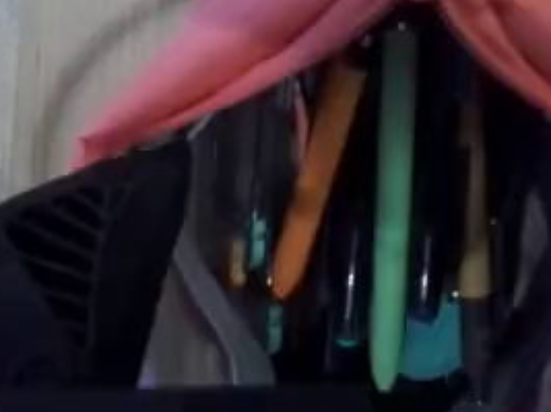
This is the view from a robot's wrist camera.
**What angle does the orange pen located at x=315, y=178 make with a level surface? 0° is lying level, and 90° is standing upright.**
0 degrees.

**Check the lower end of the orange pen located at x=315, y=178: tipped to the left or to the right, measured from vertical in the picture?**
Left.

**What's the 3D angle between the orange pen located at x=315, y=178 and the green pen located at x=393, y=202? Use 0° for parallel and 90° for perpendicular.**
15 degrees.

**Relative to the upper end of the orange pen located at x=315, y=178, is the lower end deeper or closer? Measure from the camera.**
Deeper.

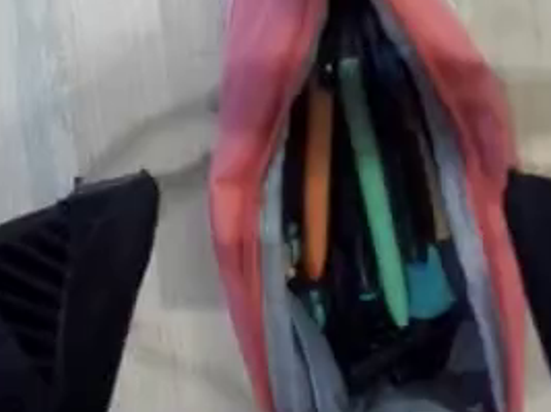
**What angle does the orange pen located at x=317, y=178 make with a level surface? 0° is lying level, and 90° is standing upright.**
5 degrees.

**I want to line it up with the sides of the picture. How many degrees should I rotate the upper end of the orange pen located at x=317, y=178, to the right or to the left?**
Turn it left by 3 degrees.

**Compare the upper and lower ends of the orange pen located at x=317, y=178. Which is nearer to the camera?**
Upper.

